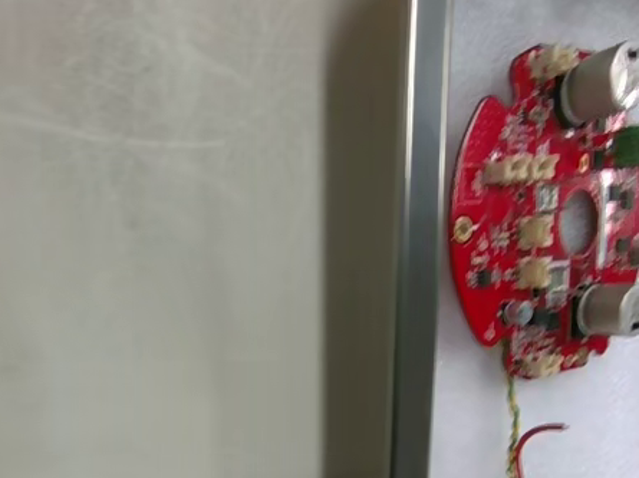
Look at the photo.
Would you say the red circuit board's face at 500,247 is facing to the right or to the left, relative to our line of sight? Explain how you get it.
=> Normal (right, down, forward): x=0.41, y=-0.08, z=-0.91
Result: to the right
